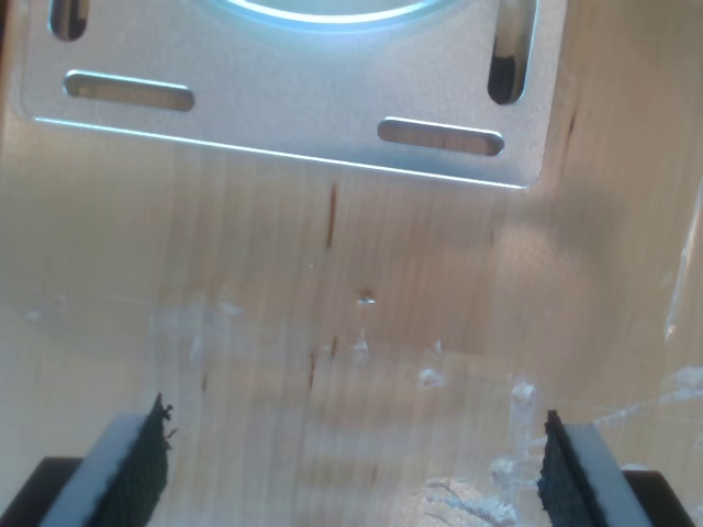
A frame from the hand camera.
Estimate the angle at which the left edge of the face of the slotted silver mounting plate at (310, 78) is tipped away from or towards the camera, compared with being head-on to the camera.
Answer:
3 deg away
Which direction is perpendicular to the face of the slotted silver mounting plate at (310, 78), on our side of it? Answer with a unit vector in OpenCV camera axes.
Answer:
[0.00, 0.15, -0.99]
